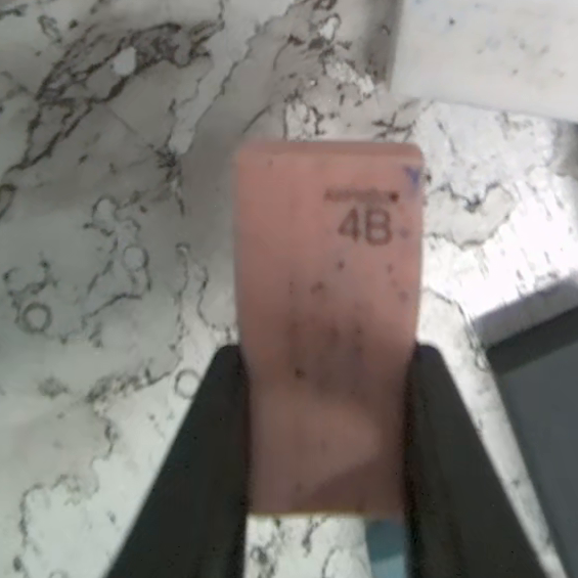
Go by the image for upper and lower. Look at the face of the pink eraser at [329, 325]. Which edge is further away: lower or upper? Lower
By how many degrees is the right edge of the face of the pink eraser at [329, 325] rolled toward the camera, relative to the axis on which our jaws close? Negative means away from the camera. -1
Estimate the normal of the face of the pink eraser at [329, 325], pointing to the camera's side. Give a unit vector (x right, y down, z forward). x=-0.01, y=0.40, z=-0.92
